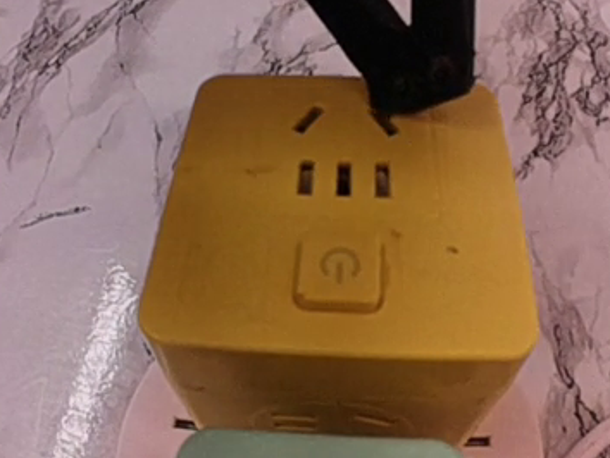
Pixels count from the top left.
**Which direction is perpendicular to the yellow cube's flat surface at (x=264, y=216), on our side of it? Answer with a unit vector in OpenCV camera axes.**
x=-0.03, y=-0.59, z=-0.80

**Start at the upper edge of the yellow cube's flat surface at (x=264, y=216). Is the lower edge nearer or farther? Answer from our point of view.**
Nearer.

